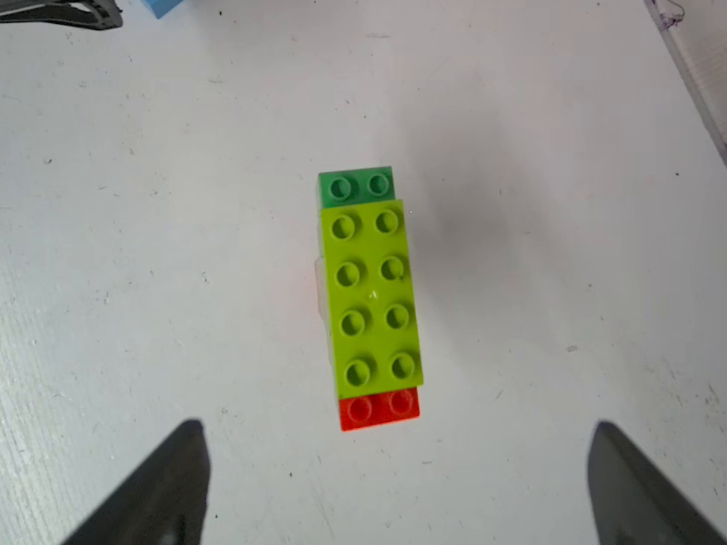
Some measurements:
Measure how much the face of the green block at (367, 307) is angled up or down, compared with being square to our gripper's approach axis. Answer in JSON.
{"direction": "up", "degrees": 35}
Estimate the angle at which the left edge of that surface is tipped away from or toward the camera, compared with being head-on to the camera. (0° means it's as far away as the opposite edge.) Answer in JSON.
{"direction": "toward", "degrees": 4}
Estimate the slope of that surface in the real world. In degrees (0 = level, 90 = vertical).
6°
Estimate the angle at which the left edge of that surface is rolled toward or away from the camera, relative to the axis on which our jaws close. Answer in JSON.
{"direction": "toward", "degrees": 6}
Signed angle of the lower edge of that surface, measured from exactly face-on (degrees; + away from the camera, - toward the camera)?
6
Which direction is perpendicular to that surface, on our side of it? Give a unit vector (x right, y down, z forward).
[0.06, 0.05, -1.00]
